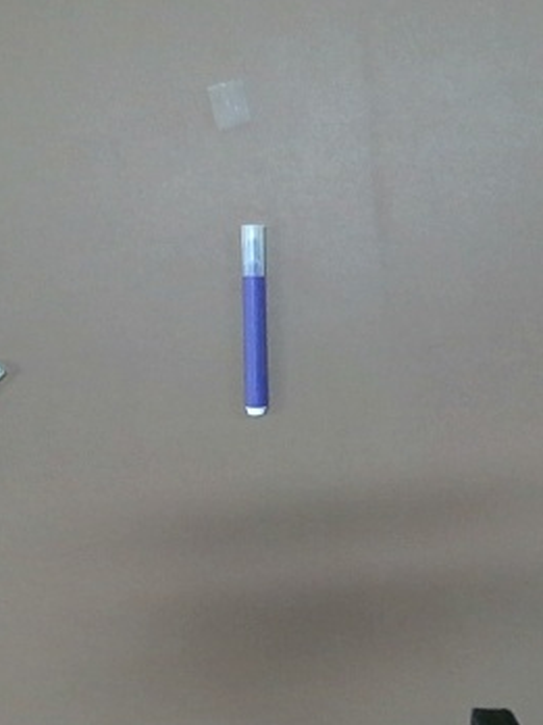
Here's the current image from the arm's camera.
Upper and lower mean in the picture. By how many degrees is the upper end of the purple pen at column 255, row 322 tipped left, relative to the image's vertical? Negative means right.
2
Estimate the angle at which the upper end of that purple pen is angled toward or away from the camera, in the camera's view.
1° toward the camera.
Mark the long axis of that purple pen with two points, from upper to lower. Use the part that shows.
column 252, row 225 and column 257, row 415
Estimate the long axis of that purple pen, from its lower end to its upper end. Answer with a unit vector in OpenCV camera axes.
x=-0.02, y=-1.00, z=-0.06
